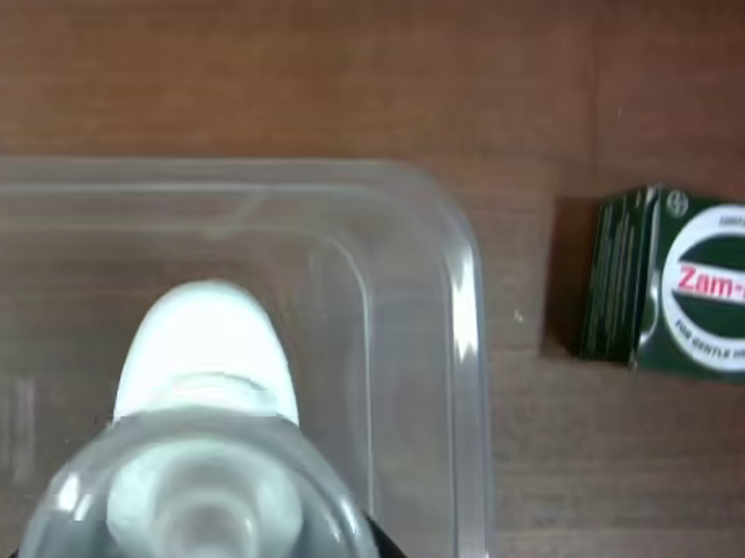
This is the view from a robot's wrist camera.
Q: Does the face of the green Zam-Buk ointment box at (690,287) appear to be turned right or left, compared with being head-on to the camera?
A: right
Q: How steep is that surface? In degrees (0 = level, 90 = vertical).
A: 1 degree
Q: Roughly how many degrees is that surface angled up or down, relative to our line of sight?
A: up by 1 degree
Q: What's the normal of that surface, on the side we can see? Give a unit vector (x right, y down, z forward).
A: (0.35, -0.03, -0.94)
